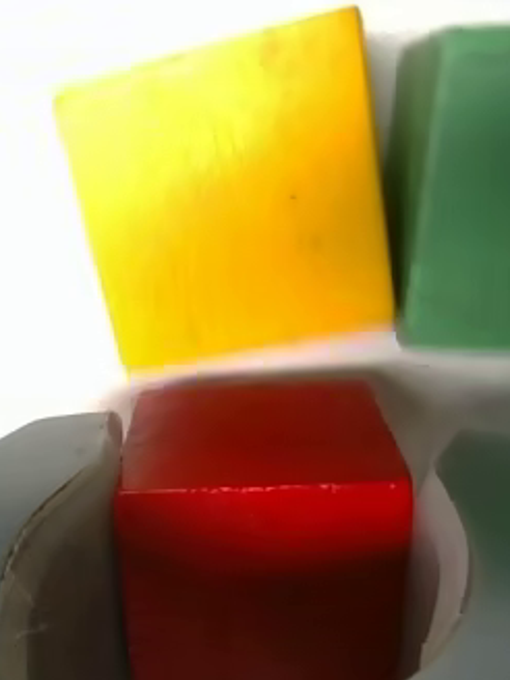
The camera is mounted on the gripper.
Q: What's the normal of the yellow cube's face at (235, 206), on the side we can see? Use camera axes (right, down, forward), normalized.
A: [0.02, 0.26, -0.97]
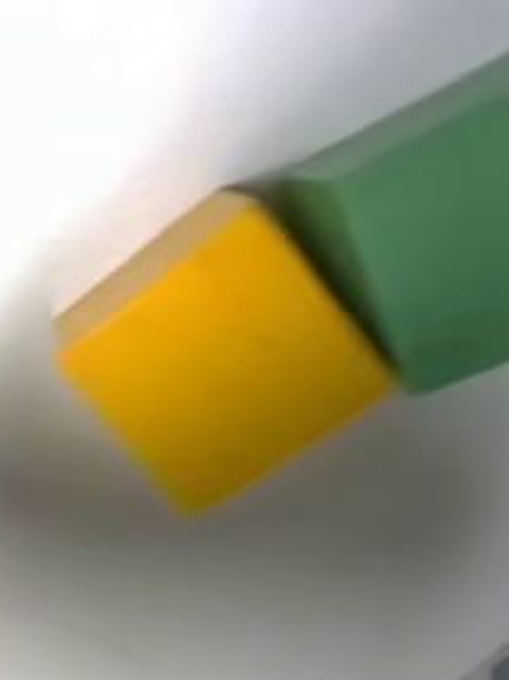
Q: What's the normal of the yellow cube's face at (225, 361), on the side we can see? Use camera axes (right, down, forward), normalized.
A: [0.19, 0.17, -0.97]
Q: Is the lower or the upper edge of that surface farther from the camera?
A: The lower edge
